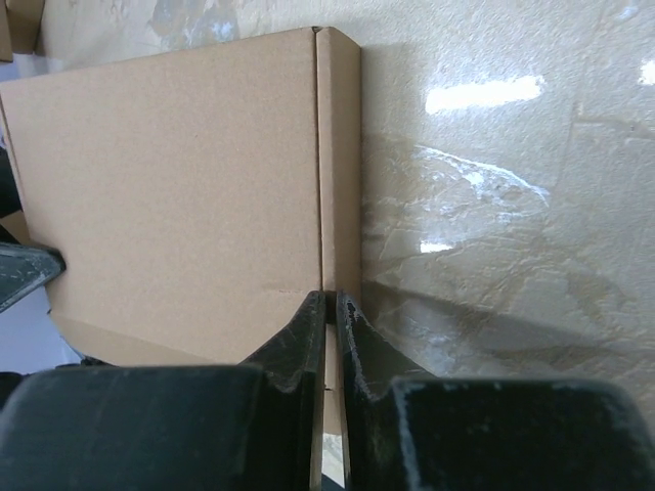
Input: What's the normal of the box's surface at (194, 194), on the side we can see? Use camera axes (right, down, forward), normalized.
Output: [-0.47, 0.22, -0.86]
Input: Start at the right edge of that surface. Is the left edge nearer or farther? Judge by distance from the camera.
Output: Farther
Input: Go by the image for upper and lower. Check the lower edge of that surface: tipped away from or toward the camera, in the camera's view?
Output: Away
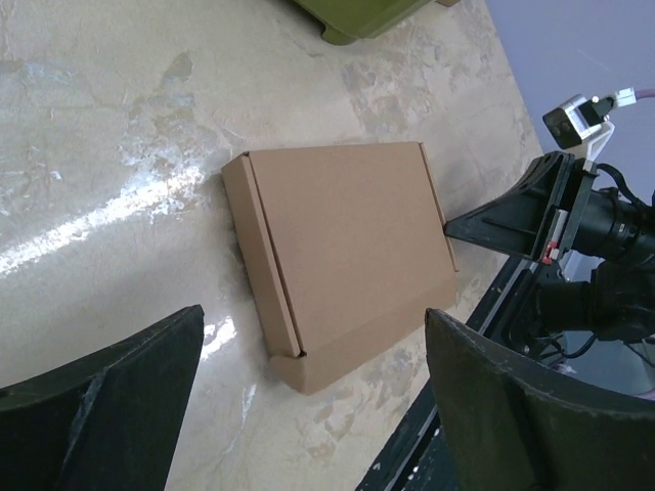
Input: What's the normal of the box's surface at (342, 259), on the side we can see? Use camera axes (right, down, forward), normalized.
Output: [0.65, -0.16, -0.75]
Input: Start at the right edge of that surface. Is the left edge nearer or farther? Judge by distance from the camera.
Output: Nearer
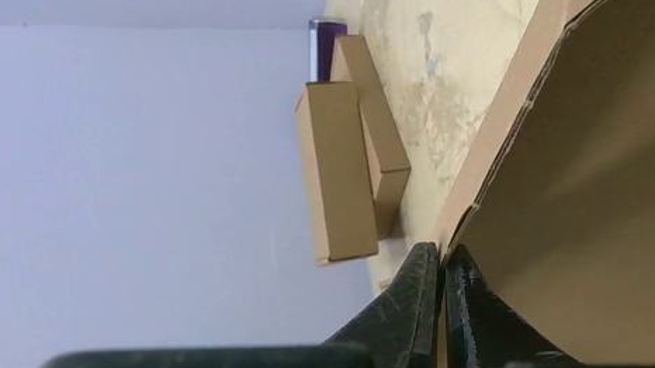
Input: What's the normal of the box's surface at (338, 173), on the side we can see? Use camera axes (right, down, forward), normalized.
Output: [0.14, -0.17, -0.97]
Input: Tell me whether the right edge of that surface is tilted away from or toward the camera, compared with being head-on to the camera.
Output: Away
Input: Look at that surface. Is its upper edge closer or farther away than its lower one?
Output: Farther away
